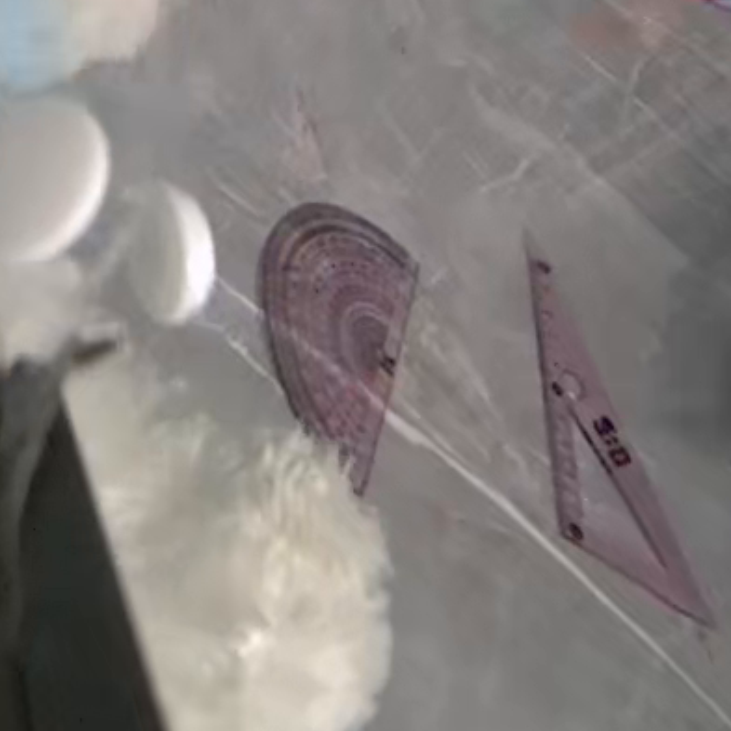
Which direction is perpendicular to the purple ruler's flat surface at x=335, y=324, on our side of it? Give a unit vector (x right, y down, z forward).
x=0.67, y=-0.40, z=-0.62
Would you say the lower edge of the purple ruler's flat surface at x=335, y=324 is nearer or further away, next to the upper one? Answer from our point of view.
nearer
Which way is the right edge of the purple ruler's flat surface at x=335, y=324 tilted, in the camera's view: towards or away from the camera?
away from the camera
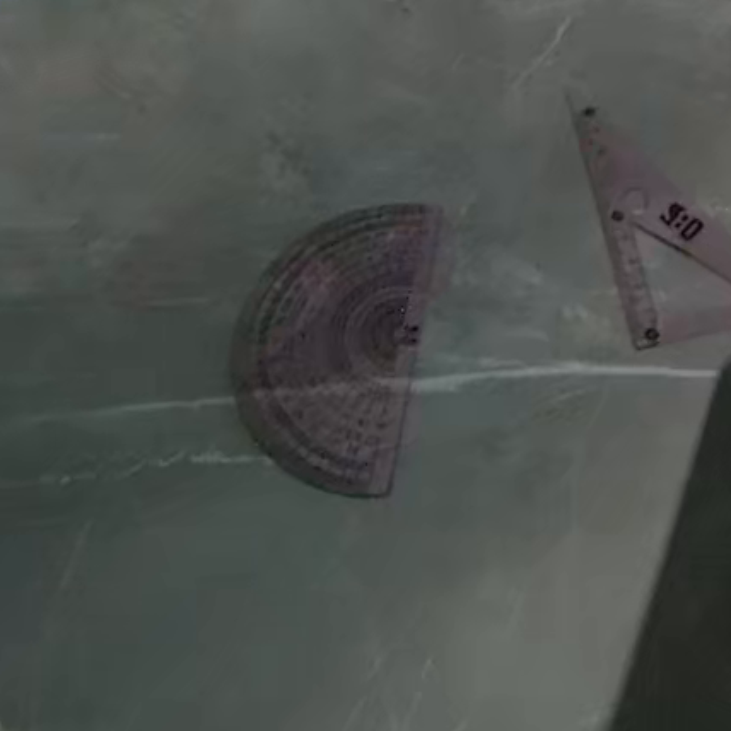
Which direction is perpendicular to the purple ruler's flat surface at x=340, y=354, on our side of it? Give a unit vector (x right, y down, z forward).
x=0.05, y=-0.58, z=-0.81
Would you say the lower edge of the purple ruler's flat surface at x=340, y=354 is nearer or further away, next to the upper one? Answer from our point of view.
nearer
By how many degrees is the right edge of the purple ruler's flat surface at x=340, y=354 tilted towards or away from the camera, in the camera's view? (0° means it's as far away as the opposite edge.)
3 deg away from the camera
